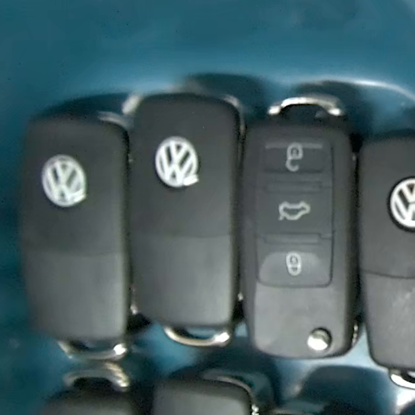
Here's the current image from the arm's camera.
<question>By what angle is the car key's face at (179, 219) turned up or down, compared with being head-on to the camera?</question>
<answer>Down by 9 degrees.</answer>
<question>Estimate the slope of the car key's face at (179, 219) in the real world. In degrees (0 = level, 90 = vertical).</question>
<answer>1 degree.</answer>
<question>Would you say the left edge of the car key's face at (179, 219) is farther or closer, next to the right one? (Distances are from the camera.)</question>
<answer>Farther.</answer>
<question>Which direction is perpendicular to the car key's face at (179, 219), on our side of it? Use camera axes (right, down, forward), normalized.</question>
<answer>x=-0.63, y=0.09, z=-0.77</answer>
